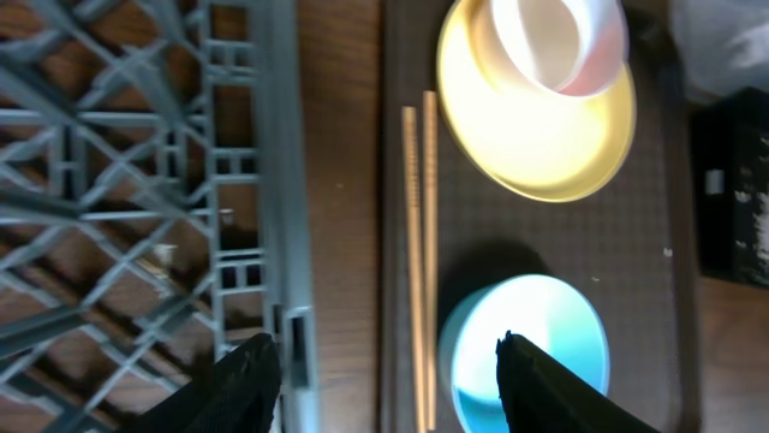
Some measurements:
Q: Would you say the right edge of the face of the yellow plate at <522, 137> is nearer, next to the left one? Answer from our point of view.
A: no
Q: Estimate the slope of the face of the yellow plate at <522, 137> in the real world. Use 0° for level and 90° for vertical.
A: 1 degree
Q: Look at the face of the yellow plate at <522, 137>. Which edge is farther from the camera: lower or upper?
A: the upper edge
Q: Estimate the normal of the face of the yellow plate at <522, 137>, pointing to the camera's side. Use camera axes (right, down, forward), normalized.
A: (0.32, -0.07, -0.94)
